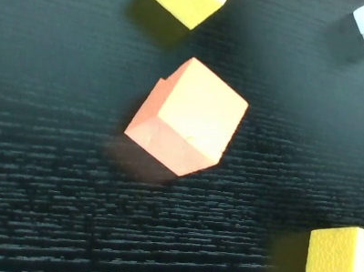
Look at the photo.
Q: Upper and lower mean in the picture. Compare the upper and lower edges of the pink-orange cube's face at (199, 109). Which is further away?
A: upper
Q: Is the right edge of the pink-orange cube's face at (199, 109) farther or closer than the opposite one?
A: farther
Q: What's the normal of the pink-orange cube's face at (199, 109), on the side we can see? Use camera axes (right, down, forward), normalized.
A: x=0.41, y=-0.21, z=-0.89
